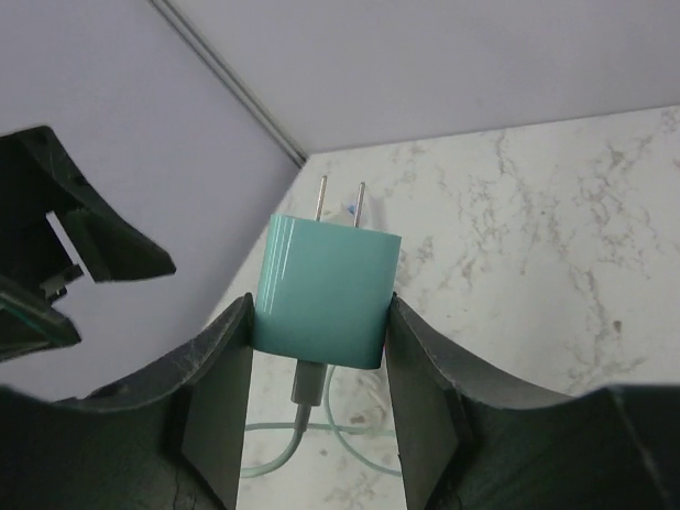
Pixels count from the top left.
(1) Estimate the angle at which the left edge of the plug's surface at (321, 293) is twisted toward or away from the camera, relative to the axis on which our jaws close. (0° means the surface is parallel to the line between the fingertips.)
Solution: 1 degree toward
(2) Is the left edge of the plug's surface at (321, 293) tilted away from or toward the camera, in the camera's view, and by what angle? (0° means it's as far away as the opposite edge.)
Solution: 1 degree toward
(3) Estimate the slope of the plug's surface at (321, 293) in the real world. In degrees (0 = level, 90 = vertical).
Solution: 53 degrees
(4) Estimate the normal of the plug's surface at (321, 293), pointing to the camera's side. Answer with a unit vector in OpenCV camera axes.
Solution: x=0.06, y=-0.02, z=-1.00
